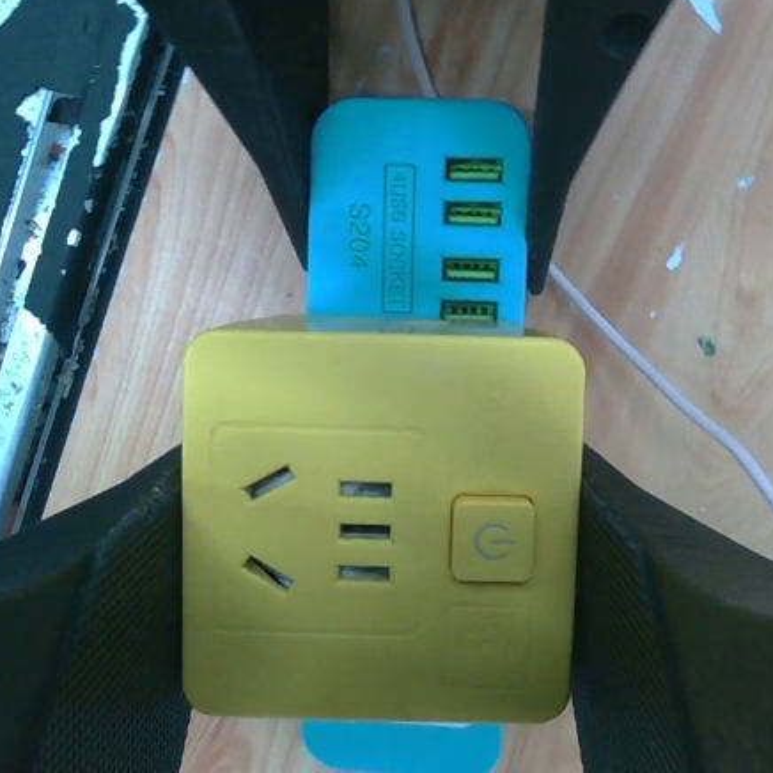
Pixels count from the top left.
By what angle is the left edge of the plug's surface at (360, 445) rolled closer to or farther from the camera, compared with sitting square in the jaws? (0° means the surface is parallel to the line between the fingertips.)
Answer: 0°
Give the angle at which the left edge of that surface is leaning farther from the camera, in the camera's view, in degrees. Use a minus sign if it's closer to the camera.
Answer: 4
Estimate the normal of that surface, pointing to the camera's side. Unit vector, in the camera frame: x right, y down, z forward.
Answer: x=-0.04, y=0.06, z=-1.00
